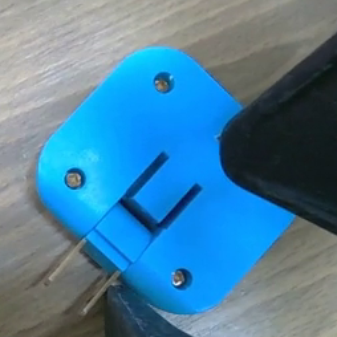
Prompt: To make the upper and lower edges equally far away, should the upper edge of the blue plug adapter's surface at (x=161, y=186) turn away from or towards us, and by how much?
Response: turn it 5° towards us

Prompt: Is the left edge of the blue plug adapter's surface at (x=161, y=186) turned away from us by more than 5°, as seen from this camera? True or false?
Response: false

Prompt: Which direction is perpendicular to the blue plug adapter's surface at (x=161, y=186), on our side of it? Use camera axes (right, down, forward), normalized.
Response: [0.29, -0.12, -0.95]

